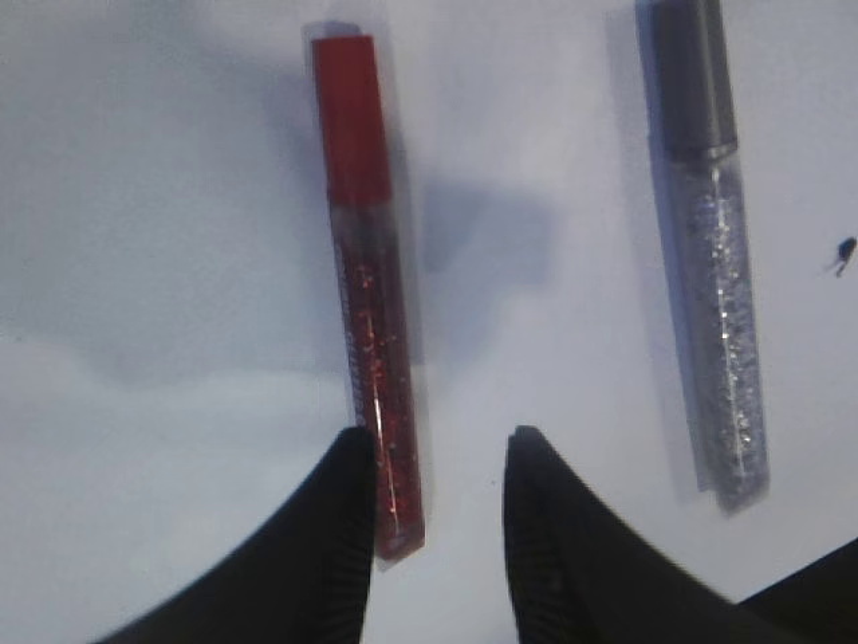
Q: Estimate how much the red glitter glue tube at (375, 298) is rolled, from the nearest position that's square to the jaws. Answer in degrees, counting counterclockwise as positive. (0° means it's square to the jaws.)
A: 6
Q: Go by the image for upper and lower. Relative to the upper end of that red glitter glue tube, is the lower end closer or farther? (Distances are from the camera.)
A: Farther
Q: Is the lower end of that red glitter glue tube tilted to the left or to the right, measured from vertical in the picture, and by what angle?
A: To the right by 7 degrees
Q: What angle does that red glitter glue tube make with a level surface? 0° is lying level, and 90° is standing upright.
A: 1 degree
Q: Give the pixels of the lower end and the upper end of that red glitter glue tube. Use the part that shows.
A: (407, 558) and (341, 36)
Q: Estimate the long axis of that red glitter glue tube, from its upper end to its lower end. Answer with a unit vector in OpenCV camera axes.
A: [0.09, 0.92, 0.38]
